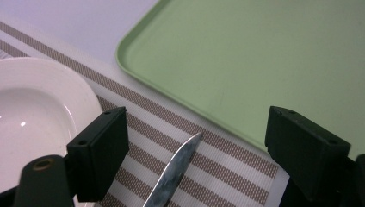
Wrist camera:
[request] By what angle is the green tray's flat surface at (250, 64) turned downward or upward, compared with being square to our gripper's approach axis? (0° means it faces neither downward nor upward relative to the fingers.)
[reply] 42° upward
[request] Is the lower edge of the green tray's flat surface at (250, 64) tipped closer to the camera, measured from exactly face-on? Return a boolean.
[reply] true
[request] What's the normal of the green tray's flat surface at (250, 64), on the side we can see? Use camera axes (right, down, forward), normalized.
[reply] [-0.10, -0.42, -0.90]
